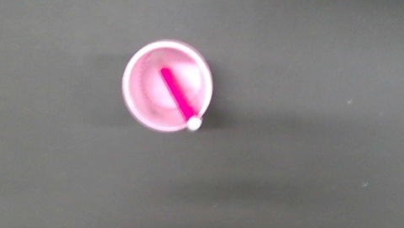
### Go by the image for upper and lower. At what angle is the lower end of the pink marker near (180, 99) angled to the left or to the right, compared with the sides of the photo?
29° right

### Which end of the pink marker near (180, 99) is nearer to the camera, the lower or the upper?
Lower

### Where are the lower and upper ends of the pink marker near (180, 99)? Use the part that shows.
(197, 129) and (163, 67)

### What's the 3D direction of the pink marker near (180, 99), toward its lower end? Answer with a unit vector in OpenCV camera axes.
x=0.43, y=0.73, z=-0.53

